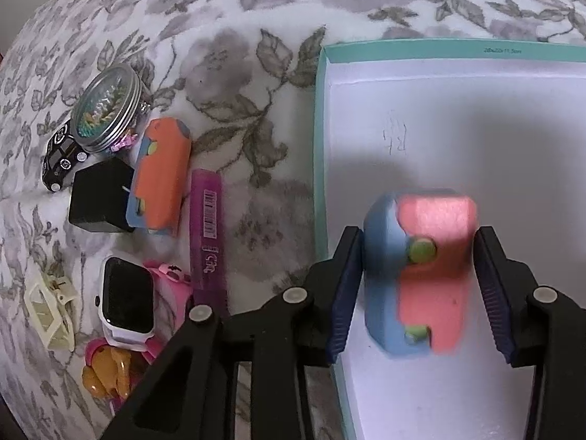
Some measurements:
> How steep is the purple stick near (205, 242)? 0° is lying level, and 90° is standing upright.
0°
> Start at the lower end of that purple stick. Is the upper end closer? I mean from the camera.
no
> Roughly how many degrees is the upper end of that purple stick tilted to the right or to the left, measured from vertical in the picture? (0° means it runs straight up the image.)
left by 2°
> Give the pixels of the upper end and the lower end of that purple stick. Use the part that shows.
(207, 169) and (211, 316)
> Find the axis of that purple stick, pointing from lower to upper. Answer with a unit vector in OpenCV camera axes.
(-0.07, -0.97, 0.25)
